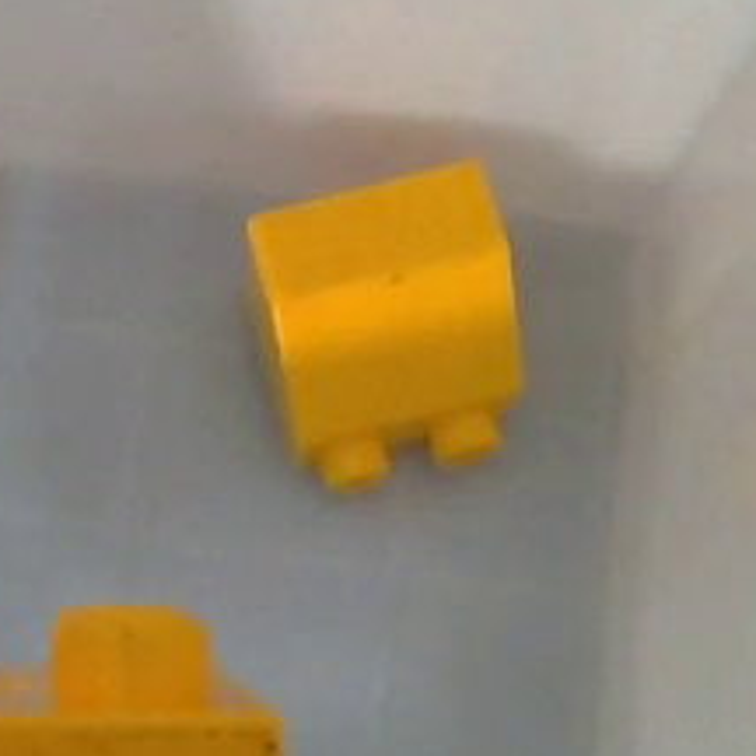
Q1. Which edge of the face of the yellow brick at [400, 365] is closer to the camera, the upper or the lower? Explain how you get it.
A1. Normal (right, down, forward): (0.34, 0.54, -0.77)
Result: the upper edge

